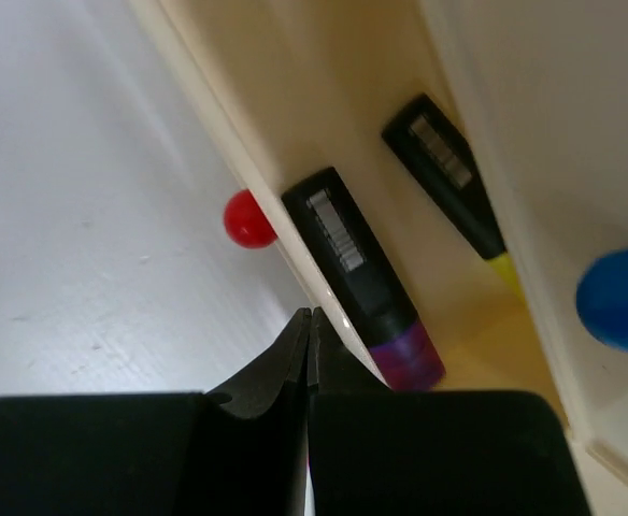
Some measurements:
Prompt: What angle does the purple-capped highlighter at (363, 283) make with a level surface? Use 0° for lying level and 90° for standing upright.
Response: 14°

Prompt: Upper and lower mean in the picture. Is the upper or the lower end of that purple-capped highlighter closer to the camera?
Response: the upper end

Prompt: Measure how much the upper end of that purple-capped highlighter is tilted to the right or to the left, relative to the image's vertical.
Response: 30° to the left

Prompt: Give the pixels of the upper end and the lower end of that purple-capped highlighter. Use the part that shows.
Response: (304, 179) and (424, 390)

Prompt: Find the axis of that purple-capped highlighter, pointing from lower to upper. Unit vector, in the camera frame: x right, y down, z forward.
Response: [-0.50, -0.86, -0.08]

